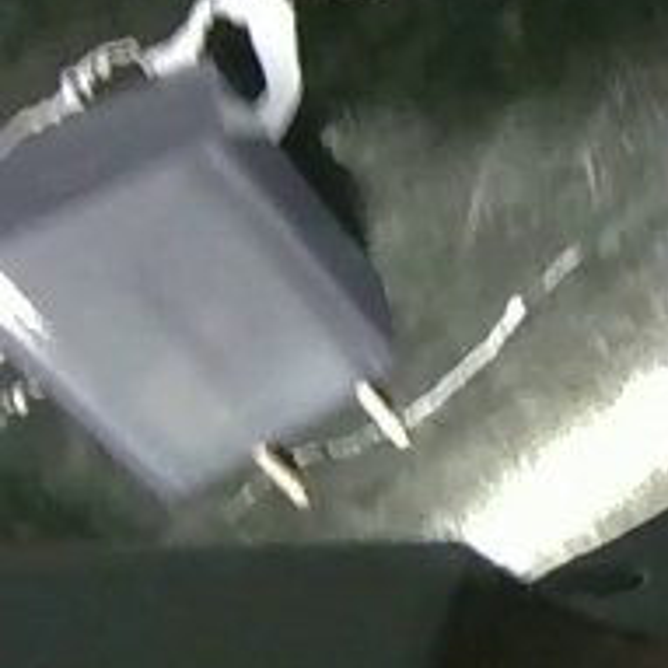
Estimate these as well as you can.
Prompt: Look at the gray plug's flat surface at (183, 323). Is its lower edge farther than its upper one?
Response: Yes.

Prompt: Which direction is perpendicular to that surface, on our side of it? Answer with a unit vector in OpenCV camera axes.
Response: x=0.06, y=0.43, z=-0.90

